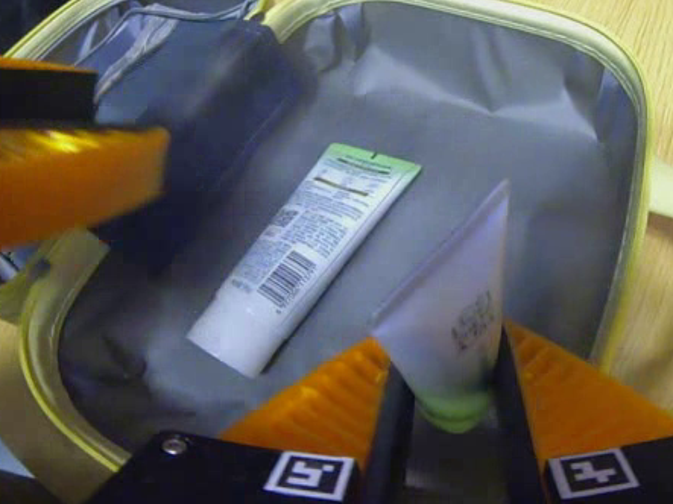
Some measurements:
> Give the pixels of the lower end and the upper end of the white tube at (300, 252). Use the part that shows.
(218, 361) and (384, 144)
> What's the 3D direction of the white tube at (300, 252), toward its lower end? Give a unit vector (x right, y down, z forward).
[-0.54, 0.83, -0.16]
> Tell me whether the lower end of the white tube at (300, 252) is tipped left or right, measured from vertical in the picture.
left
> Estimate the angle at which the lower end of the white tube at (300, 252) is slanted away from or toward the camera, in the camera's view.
toward the camera by 8 deg
